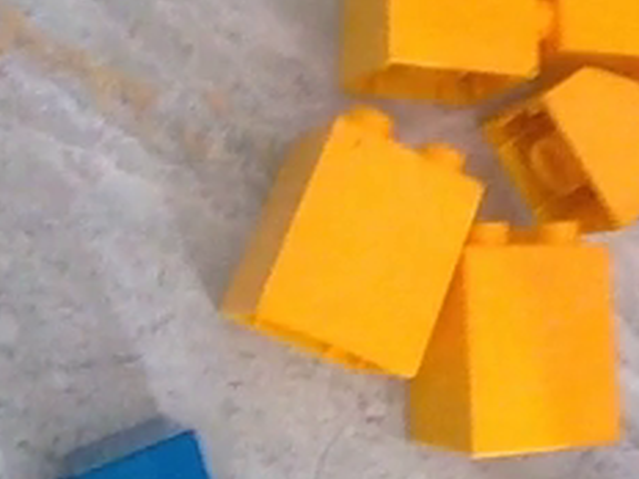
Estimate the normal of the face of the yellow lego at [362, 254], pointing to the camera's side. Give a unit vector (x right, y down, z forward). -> x=0.26, y=-0.07, z=-0.96
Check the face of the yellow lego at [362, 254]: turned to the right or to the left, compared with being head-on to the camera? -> Right.
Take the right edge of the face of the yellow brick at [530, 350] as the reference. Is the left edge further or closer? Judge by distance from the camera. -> Closer.
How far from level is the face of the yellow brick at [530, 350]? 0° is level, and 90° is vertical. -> 0°.
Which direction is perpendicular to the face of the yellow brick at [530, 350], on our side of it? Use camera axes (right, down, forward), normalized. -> x=0.29, y=-0.06, z=-0.96
